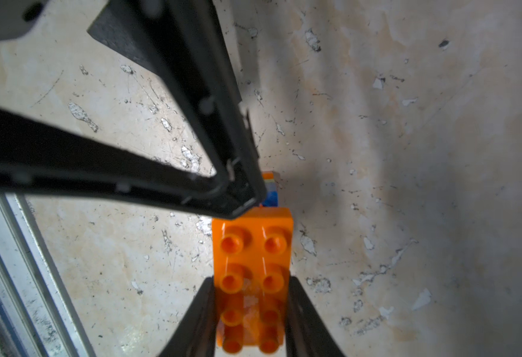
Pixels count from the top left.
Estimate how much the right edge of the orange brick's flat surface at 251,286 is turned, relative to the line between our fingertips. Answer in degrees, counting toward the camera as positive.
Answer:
2
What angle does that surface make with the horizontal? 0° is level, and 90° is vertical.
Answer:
4 degrees
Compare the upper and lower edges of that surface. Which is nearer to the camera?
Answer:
the upper edge
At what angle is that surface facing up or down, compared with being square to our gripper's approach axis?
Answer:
up by 14 degrees
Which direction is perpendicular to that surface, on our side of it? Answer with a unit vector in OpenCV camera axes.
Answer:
[0.04, 0.24, -0.97]
